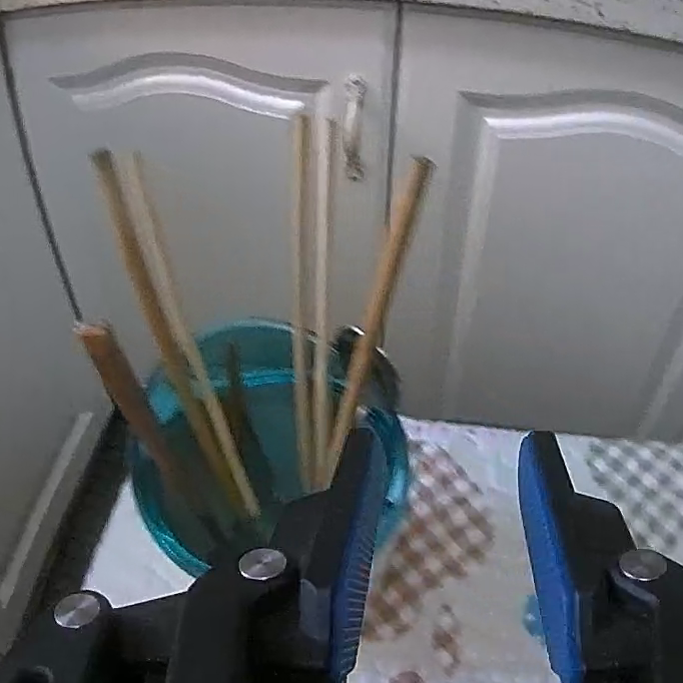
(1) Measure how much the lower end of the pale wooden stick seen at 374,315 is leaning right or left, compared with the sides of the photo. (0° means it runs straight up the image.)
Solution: Left by 17°.
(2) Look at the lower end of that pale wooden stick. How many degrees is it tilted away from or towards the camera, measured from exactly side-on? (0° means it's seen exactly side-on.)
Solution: Away from the camera by 33°.
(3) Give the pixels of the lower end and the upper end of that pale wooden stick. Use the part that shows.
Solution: 329,475 and 424,157
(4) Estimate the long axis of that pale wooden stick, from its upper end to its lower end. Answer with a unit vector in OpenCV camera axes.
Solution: (-0.22, 0.81, 0.55)
